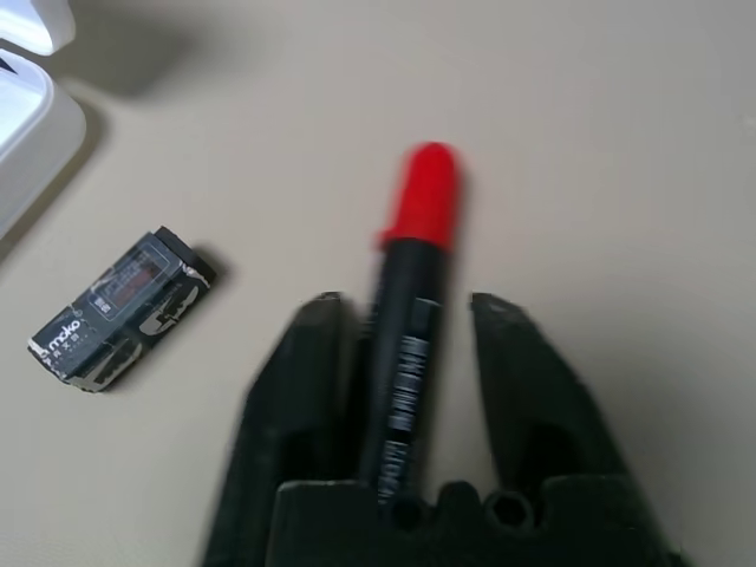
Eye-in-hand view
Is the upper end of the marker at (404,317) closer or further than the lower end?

further

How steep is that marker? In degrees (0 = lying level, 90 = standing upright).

3 deg

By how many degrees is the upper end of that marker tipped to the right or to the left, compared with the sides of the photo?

10 deg to the right

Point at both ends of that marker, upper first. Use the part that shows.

(434,143) and (373,499)

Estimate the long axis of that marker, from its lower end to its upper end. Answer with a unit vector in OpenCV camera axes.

[0.18, -0.91, 0.38]

